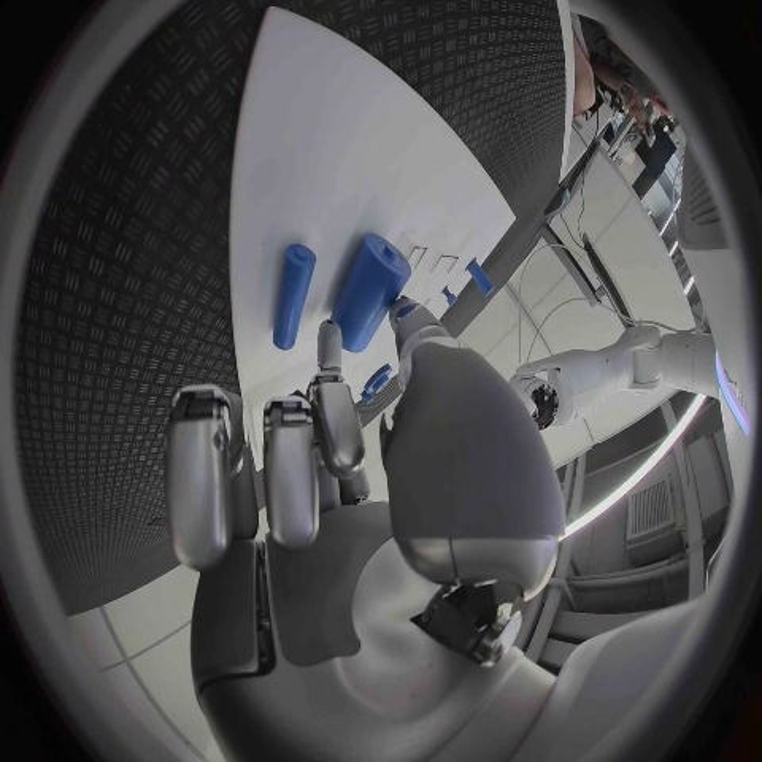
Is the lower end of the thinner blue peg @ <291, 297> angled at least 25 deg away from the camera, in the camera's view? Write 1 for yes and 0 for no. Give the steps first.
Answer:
Ends: lower <281, 350>; upper <303, 244>
Axis, upper to lower (right, down, forward): x=-0.47, y=0.55, z=0.70
Result: 1
